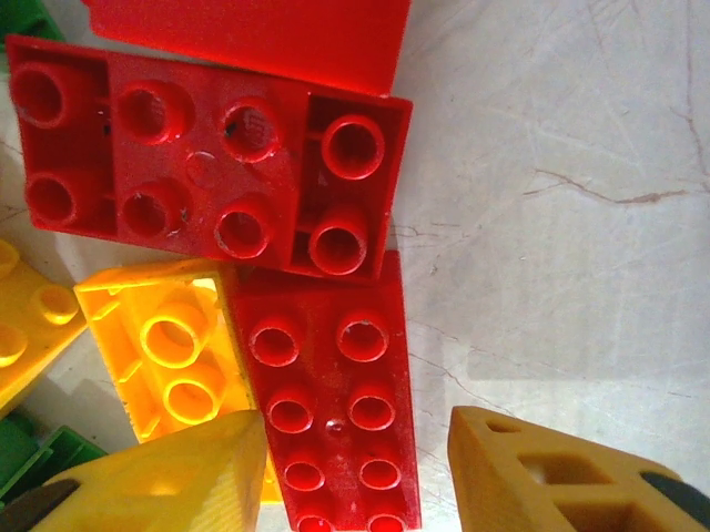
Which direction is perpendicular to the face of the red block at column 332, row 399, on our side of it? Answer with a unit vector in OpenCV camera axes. (0.00, 0.40, -0.91)
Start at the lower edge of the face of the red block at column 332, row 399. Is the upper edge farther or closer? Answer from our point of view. Closer
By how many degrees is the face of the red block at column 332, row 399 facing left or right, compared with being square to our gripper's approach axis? 0 degrees
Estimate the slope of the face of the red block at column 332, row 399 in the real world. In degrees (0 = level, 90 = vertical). 4 degrees
